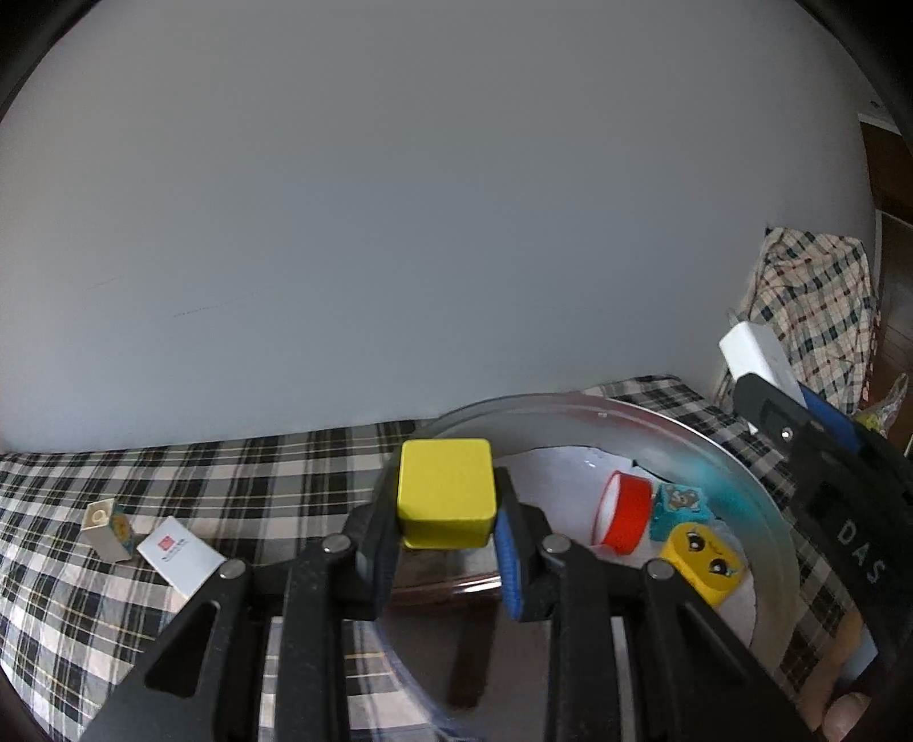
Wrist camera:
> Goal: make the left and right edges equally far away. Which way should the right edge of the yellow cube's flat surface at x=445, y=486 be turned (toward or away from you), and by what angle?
Turn it away from me by 1°
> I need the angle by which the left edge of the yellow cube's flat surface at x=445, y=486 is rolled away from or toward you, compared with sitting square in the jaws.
Away by 2°
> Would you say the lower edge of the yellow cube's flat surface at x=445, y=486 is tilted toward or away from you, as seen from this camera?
Toward
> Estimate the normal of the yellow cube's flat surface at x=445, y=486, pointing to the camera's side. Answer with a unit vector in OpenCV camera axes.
x=0.00, y=-0.74, z=-0.67
